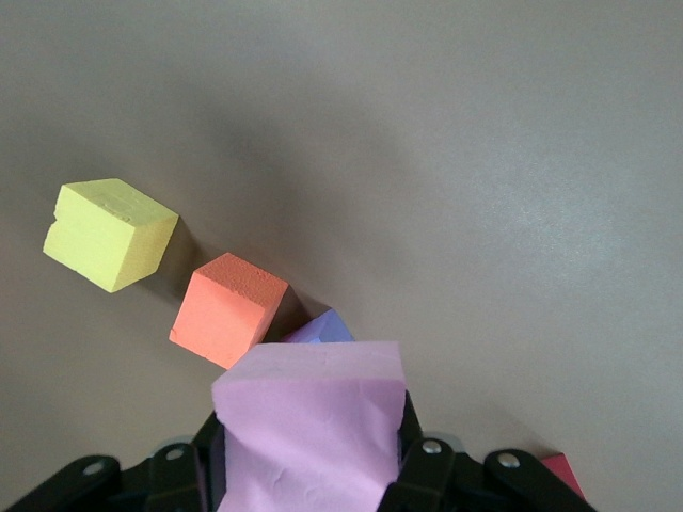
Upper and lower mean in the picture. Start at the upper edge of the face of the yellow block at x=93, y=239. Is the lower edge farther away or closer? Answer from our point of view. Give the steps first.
Normal (right, down, forward): [-0.14, 0.24, -0.96]
Result: Farther away.

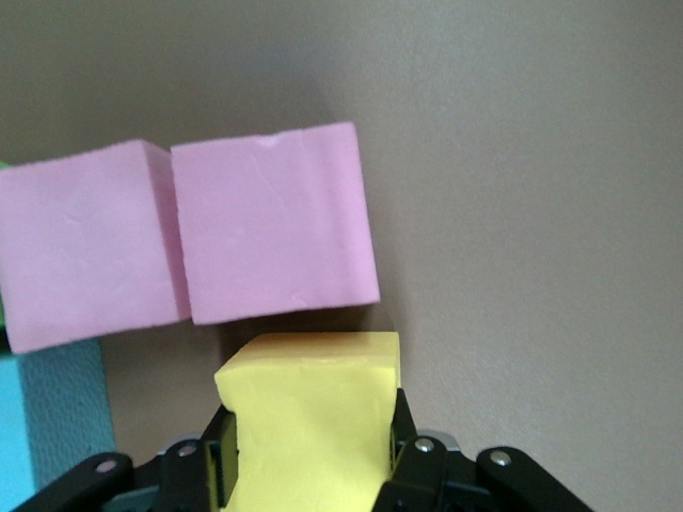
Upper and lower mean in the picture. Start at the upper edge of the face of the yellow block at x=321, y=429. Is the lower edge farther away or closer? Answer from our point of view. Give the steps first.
Normal (right, down, forward): [-0.10, 0.09, -0.99]
Result: Farther away.

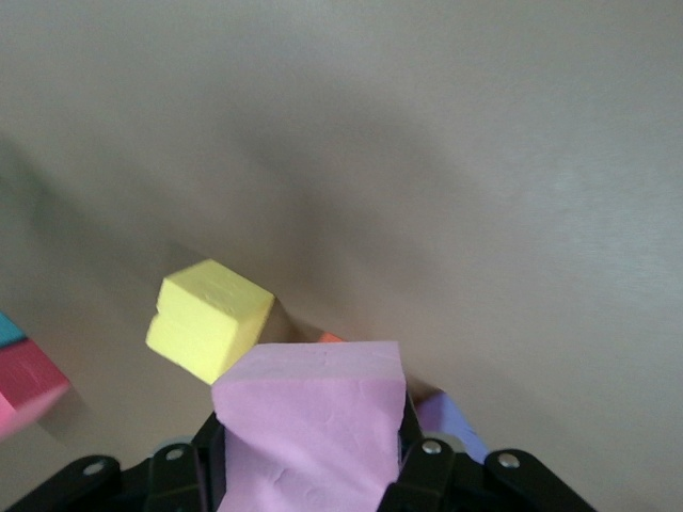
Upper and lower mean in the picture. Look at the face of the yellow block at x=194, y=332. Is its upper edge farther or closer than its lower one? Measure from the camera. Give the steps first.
Normal (right, down, forward): [-0.24, 0.20, -0.95]
Result: Closer.

